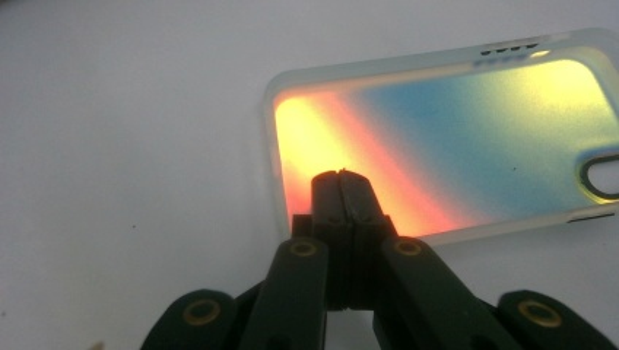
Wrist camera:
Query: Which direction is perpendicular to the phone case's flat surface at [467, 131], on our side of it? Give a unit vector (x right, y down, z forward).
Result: (0.00, -0.31, -0.95)
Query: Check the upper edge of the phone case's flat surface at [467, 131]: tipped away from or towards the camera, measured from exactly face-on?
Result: Away
